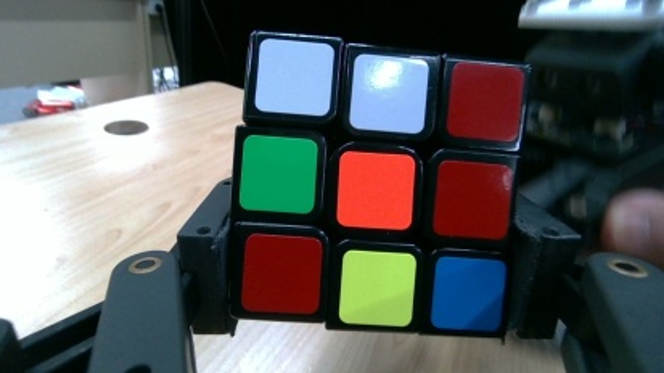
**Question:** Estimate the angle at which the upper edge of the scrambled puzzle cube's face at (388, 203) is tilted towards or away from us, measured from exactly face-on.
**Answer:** 5° towards us.

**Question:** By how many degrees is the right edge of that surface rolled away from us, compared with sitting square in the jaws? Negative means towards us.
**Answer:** 0

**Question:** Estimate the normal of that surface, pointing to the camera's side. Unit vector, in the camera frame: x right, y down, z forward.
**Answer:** [0.02, 0.03, -1.00]

